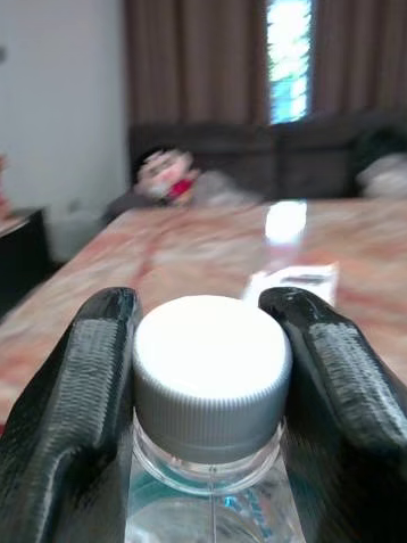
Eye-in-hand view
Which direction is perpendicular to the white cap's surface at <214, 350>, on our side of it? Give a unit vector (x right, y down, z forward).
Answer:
(-0.02, -0.86, -0.51)
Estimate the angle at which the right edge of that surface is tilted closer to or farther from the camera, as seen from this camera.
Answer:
0°
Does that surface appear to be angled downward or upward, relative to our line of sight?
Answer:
up
